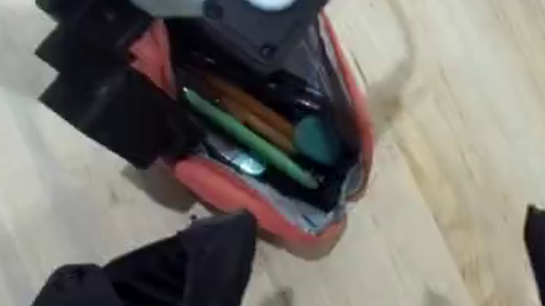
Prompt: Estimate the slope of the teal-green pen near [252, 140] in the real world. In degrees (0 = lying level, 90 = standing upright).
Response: 4°

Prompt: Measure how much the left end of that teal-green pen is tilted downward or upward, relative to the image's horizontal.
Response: up by 35°

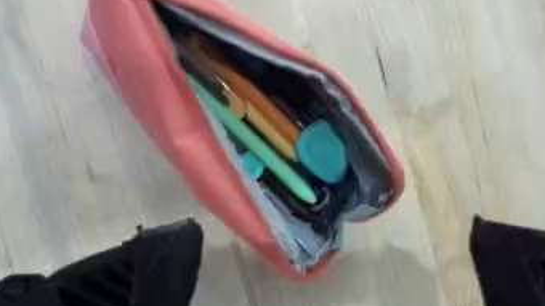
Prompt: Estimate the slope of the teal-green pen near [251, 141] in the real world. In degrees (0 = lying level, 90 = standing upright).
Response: 3°

